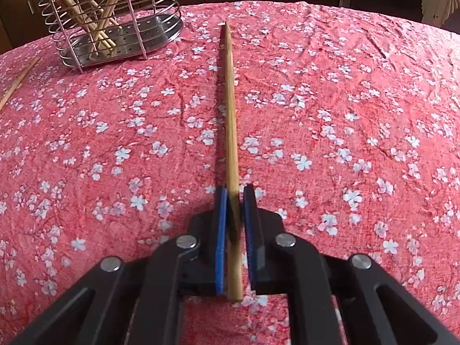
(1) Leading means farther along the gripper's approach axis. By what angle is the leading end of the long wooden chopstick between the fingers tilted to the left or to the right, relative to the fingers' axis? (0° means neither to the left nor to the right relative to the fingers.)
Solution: 2 degrees left
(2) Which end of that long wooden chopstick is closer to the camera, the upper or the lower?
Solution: lower
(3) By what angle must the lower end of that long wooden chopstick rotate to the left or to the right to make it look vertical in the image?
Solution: turn it 2 degrees left
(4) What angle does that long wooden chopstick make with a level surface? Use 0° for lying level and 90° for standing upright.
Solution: 1 degree
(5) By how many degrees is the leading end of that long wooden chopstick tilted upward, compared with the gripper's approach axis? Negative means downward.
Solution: 34
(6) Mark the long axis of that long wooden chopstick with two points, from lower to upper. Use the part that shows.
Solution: (237, 301) and (228, 22)
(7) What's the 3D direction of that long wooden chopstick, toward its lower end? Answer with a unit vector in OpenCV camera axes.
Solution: [0.02, 0.85, -0.53]
